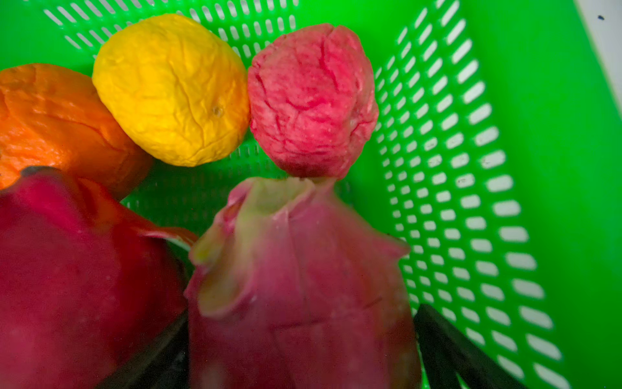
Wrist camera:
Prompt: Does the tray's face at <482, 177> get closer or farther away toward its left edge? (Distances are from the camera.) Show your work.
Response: Normal (right, down, forward): (-0.97, 0.13, -0.20)
Result: Farther away

